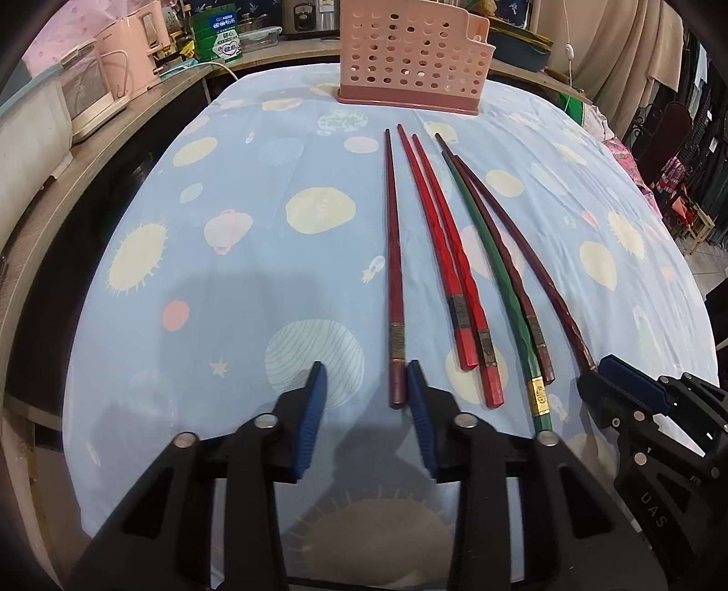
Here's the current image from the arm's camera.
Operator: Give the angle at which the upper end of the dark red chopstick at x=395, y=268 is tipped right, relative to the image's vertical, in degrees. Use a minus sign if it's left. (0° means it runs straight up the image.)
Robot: -2
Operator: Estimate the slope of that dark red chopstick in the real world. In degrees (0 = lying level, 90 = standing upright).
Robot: 0°
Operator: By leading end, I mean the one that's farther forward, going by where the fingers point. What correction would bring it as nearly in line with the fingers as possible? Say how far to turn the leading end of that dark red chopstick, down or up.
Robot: turn it down by 45°
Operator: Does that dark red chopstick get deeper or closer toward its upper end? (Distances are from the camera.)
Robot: deeper
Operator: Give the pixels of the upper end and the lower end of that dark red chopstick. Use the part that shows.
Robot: x=386, y=128 and x=397, y=408
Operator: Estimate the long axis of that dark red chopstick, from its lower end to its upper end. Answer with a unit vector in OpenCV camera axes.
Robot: [0.03, -0.87, 0.50]
